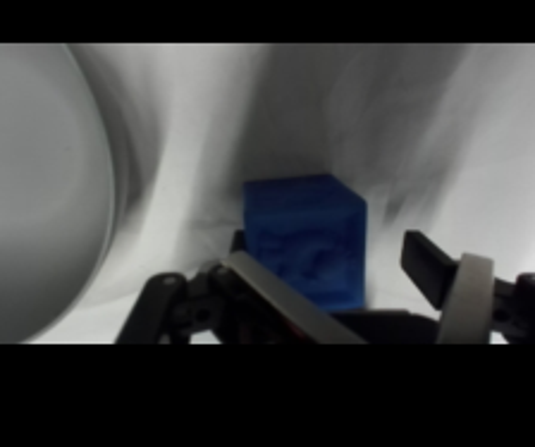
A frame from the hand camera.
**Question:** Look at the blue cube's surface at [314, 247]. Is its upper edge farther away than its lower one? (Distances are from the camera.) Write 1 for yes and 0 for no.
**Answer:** 0

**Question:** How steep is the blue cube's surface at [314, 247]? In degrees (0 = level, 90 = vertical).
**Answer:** 3°

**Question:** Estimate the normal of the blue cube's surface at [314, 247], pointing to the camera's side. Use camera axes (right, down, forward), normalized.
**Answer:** x=0.02, y=0.35, z=-0.93

